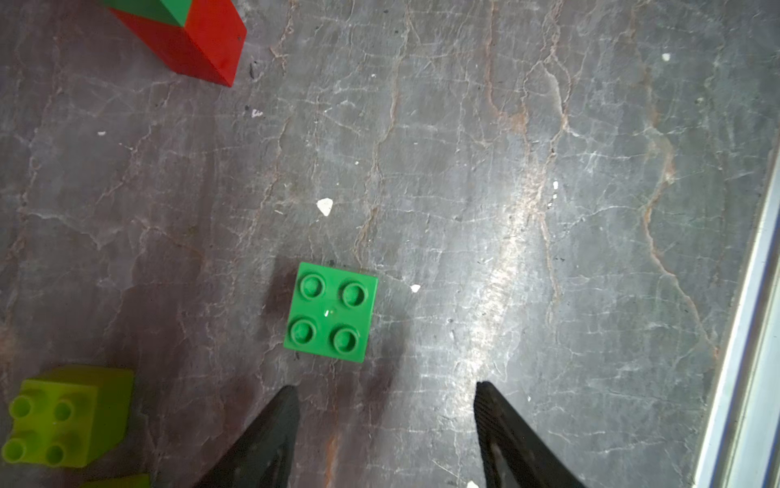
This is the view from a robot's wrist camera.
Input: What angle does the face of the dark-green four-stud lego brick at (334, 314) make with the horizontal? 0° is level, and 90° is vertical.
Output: 1 degree.
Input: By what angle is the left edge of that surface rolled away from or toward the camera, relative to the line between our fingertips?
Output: Toward the camera by 3 degrees.
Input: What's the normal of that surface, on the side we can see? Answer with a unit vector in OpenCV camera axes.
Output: [0.05, -0.07, -1.00]
